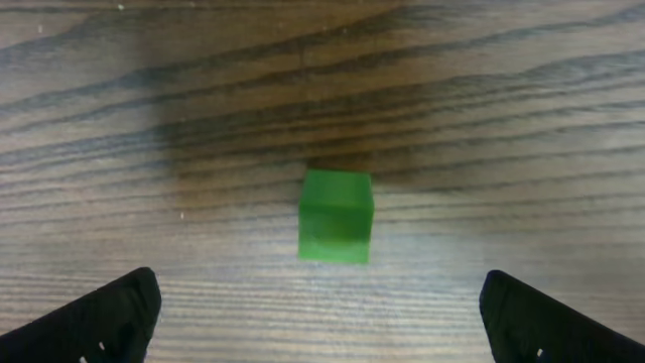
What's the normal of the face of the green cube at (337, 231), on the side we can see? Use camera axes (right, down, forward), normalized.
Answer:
x=-0.07, y=0.37, z=-0.93
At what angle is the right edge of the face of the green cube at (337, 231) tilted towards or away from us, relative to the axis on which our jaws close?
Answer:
3° towards
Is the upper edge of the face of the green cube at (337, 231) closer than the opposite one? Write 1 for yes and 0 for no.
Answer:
1
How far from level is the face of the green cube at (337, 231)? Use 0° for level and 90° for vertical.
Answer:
4°
